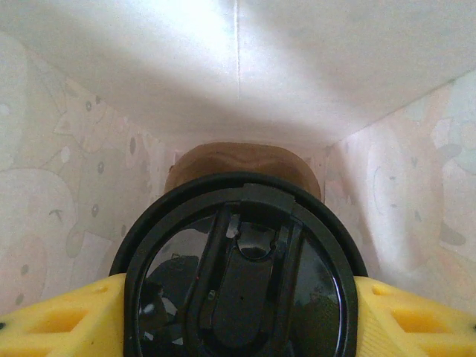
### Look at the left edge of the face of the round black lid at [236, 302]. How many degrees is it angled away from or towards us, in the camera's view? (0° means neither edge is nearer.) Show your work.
Normal (right, down, forward): (0.00, -0.20, -0.98)
Result: away from us by 1 deg

